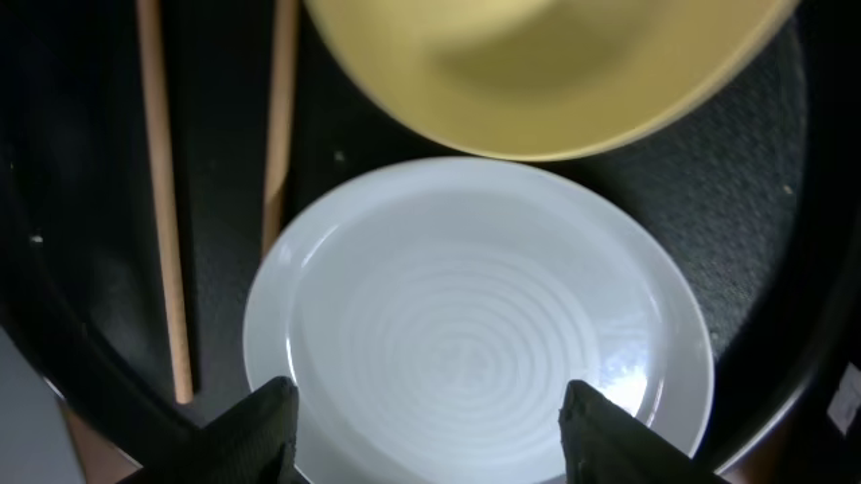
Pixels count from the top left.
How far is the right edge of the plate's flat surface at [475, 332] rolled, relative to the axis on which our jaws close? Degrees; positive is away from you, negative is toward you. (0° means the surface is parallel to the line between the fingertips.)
-10
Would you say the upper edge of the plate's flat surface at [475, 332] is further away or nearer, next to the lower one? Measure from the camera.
nearer
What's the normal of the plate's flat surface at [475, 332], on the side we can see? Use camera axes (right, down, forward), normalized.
x=-0.17, y=0.34, z=-0.93
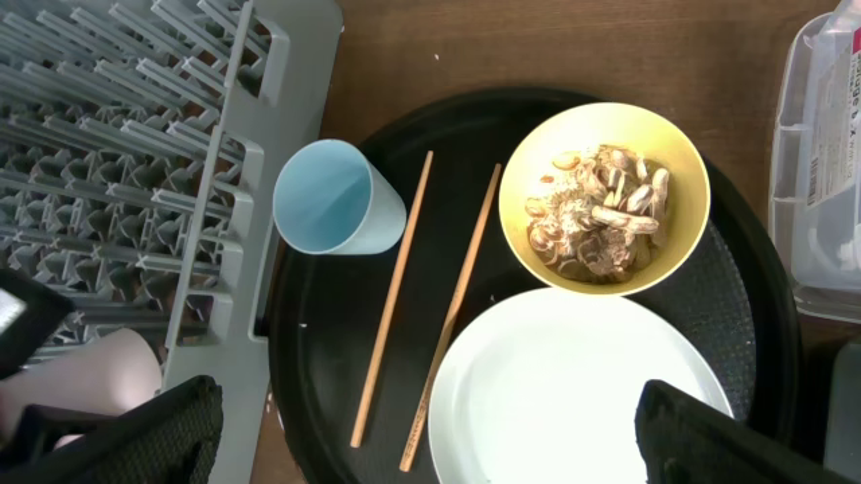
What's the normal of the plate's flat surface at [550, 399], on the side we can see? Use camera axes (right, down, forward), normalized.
x=-0.33, y=-0.13, z=-0.93
